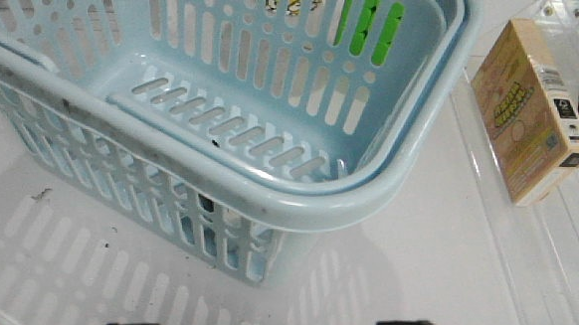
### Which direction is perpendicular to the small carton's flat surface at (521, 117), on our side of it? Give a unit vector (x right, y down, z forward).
[-0.98, -0.03, -0.17]

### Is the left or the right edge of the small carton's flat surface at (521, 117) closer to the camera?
The right edge

